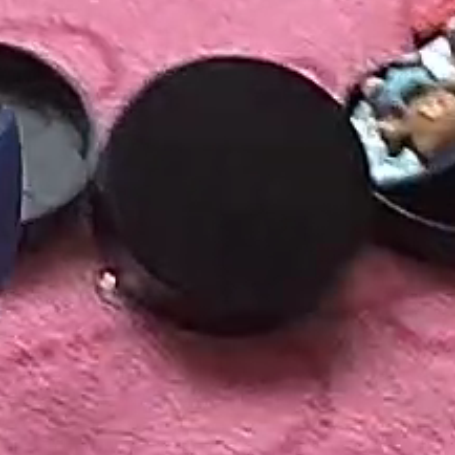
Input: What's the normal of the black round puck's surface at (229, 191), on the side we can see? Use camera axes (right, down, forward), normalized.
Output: x=0.21, y=-0.32, z=-0.92
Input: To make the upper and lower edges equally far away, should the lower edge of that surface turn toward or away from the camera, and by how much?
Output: turn it 21 deg away from the camera
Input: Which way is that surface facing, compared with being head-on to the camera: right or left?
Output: right
